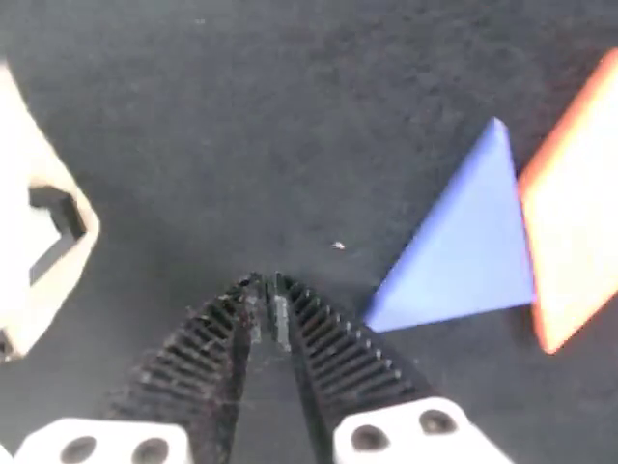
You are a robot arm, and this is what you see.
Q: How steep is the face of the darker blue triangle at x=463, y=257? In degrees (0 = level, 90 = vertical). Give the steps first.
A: Normal (right, down, forward): [-0.12, 0.41, -0.90]
Up: [-0.05, 0.46, -0.88]
Result: 5 deg
